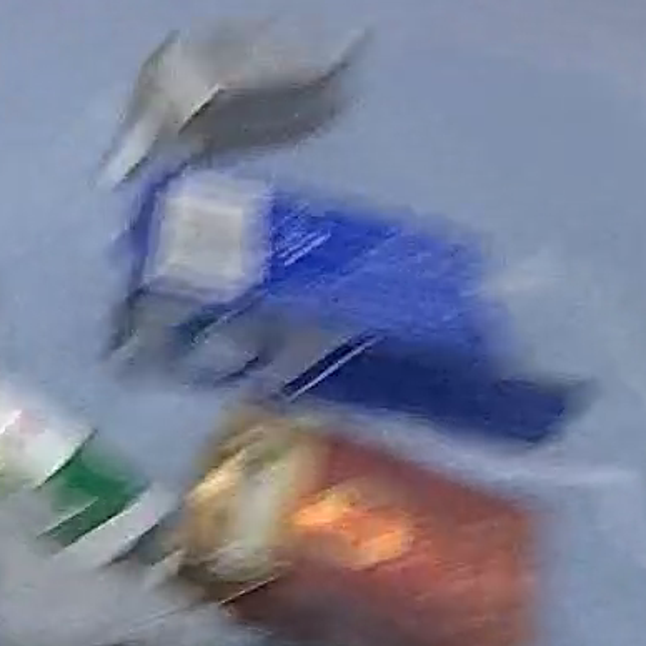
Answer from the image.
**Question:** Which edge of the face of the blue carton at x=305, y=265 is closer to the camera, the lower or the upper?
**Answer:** the lower edge

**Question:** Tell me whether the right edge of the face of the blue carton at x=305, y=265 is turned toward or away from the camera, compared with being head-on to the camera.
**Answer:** away

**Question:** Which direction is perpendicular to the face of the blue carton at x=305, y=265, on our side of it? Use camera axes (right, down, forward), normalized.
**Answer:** x=0.28, y=-0.63, z=-0.72

